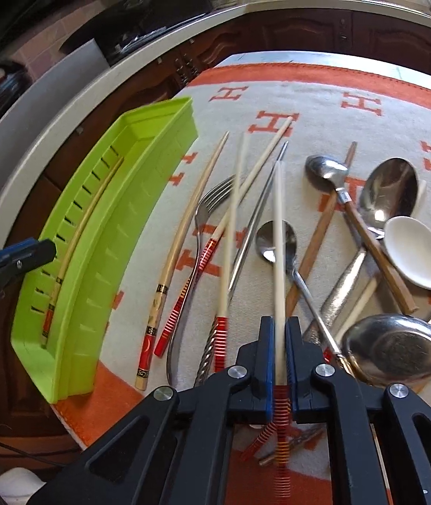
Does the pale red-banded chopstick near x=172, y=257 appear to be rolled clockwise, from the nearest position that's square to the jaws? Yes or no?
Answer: Yes
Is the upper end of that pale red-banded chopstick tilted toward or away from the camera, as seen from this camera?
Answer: Away
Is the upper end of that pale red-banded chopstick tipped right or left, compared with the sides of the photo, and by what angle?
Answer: Right by 19°
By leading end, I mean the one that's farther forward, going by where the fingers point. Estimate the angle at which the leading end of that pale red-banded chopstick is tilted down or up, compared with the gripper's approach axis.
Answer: Up by 54°
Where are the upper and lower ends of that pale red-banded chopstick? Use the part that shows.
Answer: x=228, y=131 and x=139, y=389
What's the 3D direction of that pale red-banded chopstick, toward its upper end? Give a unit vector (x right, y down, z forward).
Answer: (0.27, -0.90, 0.35)
